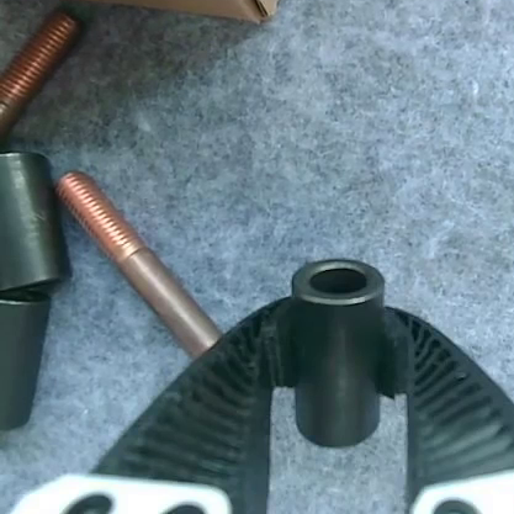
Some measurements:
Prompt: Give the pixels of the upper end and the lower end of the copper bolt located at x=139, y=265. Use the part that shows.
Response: x=65, y=175 and x=207, y=349

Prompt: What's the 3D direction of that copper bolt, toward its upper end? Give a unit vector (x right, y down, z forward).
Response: [-0.63, -0.76, 0.18]

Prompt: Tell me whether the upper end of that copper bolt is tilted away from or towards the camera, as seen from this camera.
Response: Away

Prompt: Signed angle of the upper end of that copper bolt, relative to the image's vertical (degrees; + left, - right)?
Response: 39

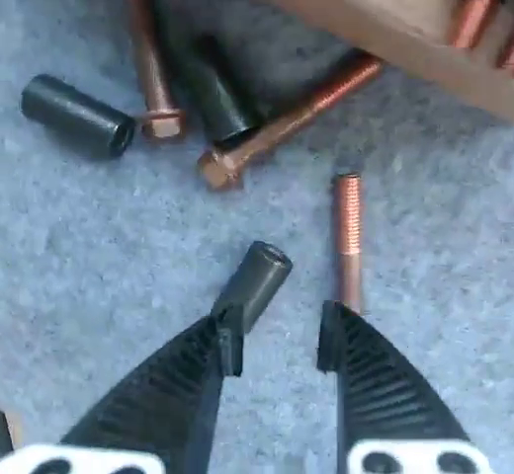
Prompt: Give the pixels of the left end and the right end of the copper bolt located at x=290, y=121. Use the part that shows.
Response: x=206, y=180 and x=380, y=57

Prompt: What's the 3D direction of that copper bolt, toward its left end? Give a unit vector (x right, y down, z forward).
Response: [-0.82, 0.57, 0.08]

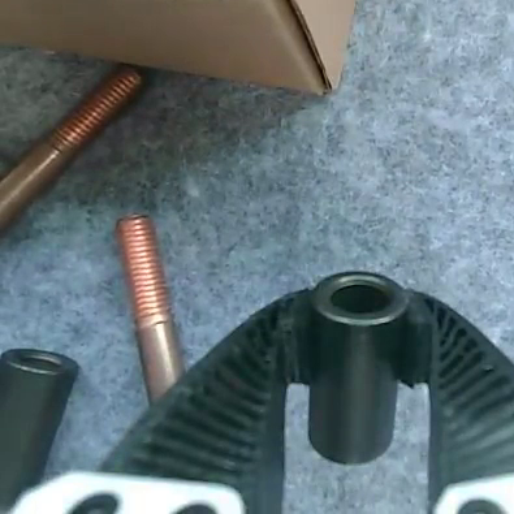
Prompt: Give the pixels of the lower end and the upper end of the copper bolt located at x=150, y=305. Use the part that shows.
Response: x=167, y=396 and x=133, y=215

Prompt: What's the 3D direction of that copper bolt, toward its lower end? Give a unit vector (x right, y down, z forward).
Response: [0.23, 0.95, -0.20]

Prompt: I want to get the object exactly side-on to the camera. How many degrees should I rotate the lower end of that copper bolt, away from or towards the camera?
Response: Turn it away from the camera by 10 deg

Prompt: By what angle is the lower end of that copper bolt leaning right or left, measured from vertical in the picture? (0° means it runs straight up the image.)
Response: Right by 11 deg

